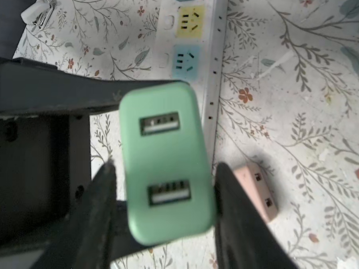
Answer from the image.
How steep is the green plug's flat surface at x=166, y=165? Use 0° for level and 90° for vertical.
38 degrees
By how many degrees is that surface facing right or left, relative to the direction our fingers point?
3 degrees left
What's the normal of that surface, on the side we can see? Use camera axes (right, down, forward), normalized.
[0.02, 0.05, -1.00]
